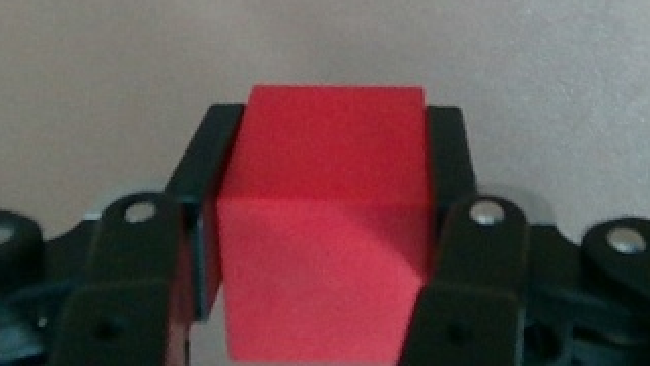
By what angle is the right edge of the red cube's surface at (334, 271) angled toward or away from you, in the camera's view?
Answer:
Toward me by 4°.
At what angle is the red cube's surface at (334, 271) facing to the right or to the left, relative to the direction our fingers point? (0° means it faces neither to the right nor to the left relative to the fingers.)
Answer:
0°.
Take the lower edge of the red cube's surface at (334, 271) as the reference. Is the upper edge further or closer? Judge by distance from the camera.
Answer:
Closer.
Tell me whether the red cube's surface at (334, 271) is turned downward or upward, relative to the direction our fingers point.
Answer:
Downward.
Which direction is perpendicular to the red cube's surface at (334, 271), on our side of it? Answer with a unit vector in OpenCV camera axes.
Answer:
(-0.06, 0.60, -0.80)
